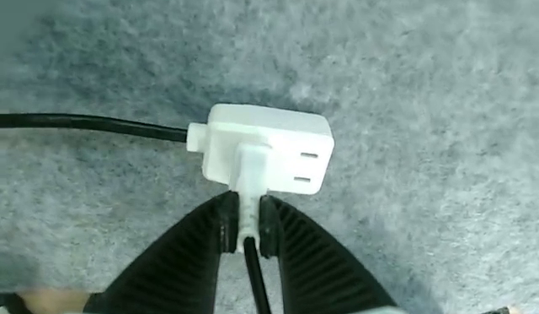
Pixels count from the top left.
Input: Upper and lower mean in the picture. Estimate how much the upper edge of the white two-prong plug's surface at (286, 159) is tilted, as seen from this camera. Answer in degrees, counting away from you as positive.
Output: -33
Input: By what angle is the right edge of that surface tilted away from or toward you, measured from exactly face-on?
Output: away by 5 degrees
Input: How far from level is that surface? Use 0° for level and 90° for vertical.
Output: 1 degree
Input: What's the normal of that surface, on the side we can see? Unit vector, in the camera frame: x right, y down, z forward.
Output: [0.03, 0.54, -0.84]
